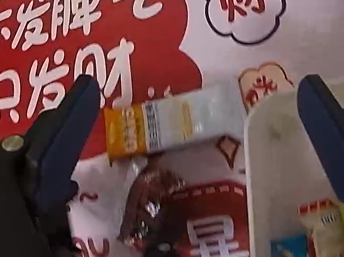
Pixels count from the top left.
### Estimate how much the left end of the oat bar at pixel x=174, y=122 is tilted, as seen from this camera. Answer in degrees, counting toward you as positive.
-15

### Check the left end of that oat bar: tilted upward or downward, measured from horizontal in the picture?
Down

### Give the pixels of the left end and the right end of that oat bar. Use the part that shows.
x=102, y=141 and x=245, y=100

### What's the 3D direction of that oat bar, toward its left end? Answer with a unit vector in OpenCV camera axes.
x=-0.93, y=0.28, z=0.26

